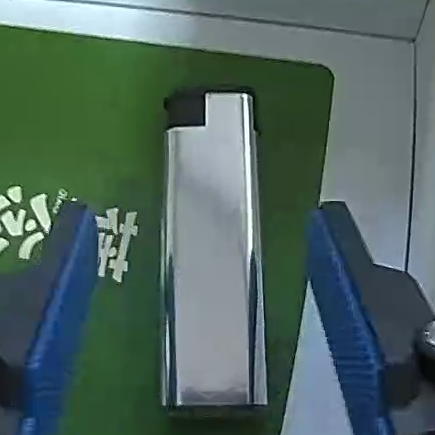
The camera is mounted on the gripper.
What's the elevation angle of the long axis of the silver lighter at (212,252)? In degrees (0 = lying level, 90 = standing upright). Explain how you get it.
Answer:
Ends: upper (209,88); lower (215,415)
Axis, lower to upper (right, down, forward): (-0.02, -0.94, 0.35)
Up: (-0.03, -0.36, -0.93)
Result: 0°
